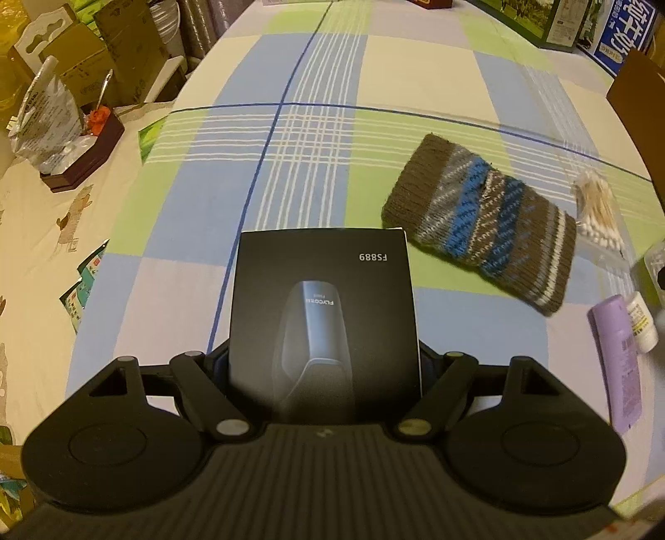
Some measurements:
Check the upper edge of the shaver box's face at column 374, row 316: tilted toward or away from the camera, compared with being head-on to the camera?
Away from the camera
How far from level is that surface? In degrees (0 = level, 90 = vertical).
3 degrees
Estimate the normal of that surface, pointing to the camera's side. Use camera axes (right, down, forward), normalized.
[0.01, -0.41, -0.91]
